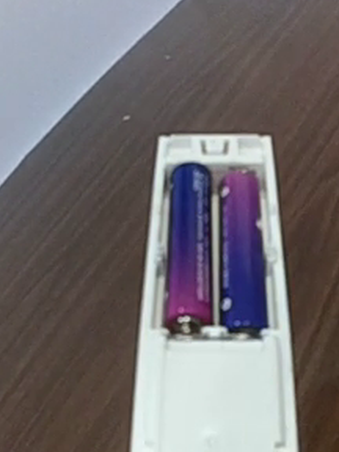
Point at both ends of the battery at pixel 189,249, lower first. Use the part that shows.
188,333 and 190,164
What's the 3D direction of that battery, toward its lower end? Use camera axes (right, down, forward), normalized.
x=-0.04, y=0.75, z=-0.66
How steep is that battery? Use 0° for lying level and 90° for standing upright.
8 degrees
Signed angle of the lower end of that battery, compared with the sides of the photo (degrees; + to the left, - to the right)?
1
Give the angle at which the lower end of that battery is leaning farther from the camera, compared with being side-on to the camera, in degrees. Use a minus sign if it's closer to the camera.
-40
